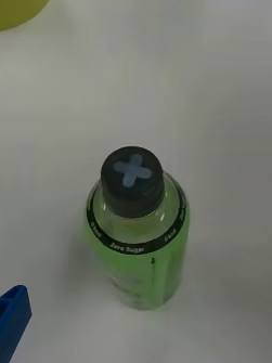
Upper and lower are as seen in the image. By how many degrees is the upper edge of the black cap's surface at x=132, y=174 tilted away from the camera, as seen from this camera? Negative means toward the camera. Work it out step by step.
Normal (right, down, forward): [-0.06, -0.43, -0.90]
Result: 26

